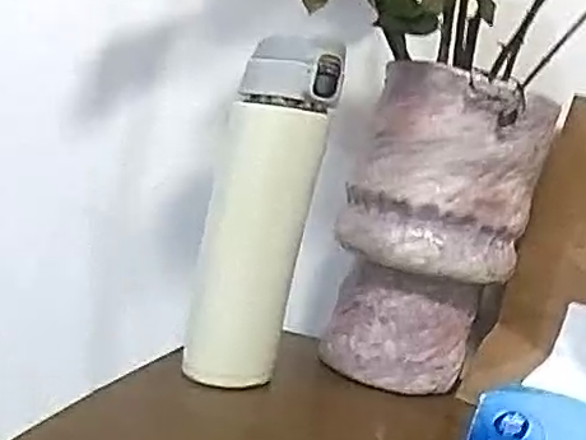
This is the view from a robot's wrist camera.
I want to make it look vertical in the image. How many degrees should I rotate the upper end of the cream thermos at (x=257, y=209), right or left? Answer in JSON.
{"turn": "left", "degrees": 13}
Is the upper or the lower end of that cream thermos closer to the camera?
Upper
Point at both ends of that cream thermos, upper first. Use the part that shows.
(x=305, y=33) and (x=223, y=389)
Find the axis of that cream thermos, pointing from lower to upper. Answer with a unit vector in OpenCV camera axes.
(0.19, -0.97, -0.15)
